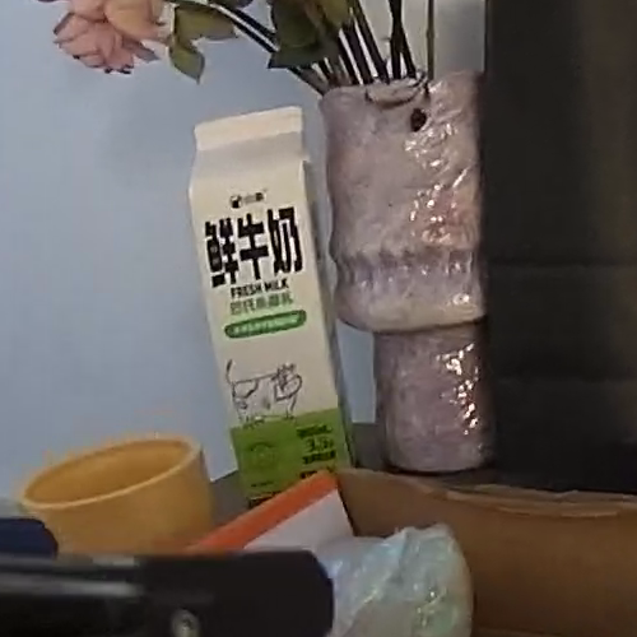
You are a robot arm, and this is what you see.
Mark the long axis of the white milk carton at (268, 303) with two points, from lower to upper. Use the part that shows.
(304, 491) and (244, 114)
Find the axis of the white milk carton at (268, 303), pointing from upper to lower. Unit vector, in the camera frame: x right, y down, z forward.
x=0.17, y=0.98, z=0.11
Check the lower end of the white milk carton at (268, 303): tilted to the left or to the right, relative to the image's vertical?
right
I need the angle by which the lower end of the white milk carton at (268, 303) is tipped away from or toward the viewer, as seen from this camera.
away by 5 degrees
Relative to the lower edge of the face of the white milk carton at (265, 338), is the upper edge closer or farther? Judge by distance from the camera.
closer
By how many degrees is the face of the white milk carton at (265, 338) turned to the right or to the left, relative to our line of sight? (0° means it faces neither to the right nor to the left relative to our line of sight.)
left by 8 degrees
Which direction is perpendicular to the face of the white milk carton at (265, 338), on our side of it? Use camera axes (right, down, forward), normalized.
x=-0.08, y=0.14, z=-0.99
